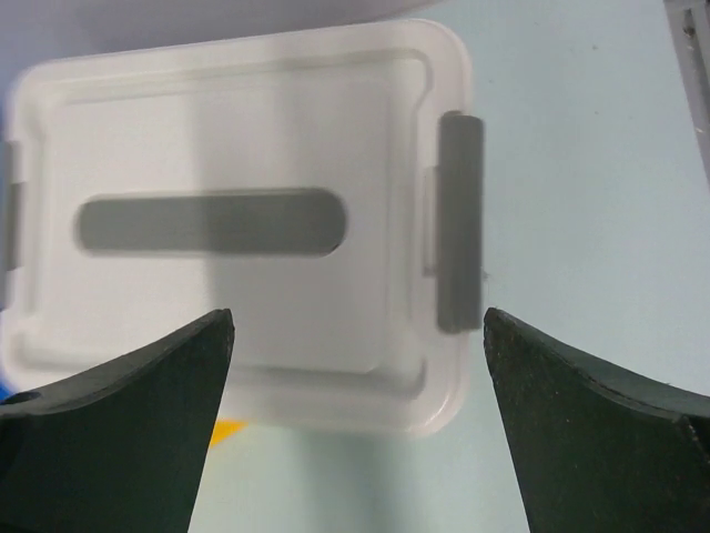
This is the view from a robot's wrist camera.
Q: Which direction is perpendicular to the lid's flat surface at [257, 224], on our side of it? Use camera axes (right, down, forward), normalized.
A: (-0.22, -0.06, -0.97)
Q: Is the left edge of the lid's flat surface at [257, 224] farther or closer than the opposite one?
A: farther
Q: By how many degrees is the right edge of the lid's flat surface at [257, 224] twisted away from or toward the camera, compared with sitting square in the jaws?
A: 12° toward
